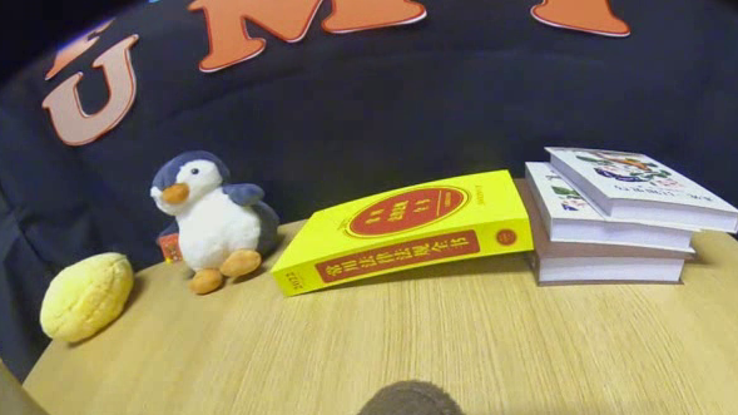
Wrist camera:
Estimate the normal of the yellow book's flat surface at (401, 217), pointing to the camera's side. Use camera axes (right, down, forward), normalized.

(-0.36, -0.88, -0.31)

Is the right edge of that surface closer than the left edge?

yes

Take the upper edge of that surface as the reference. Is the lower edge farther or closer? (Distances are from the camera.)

closer

